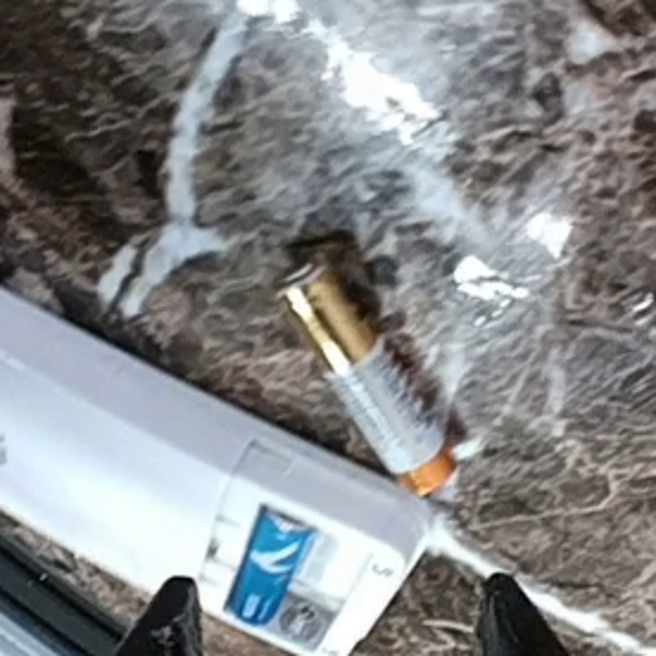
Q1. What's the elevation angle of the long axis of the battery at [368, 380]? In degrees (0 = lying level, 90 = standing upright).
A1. 0 degrees

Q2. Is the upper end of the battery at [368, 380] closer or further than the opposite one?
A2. closer

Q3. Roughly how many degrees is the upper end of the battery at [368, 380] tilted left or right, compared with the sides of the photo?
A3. left by 34 degrees

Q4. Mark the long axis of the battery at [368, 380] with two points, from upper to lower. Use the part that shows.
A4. [295, 273] and [442, 486]

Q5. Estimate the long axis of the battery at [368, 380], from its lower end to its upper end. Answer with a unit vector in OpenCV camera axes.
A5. x=-0.53, y=-0.77, z=-0.35

